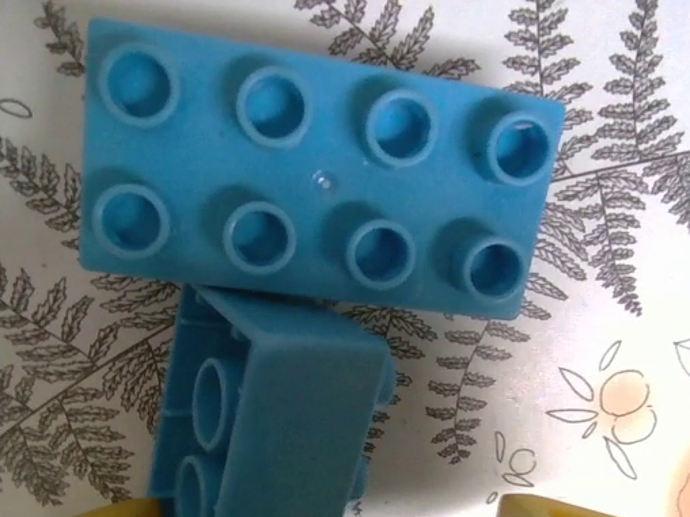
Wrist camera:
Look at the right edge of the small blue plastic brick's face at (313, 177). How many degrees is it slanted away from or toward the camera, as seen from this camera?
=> 7° away.
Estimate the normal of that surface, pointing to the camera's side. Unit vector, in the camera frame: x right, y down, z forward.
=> (0.18, 0.12, -0.98)
